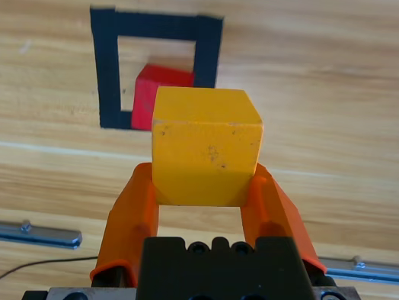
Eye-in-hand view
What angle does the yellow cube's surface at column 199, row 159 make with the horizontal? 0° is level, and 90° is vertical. 6°
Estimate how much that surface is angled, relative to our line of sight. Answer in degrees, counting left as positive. -3
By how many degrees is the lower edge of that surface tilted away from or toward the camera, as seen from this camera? Away by 33°
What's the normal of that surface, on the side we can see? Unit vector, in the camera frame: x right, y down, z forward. [0.05, 0.51, -0.86]
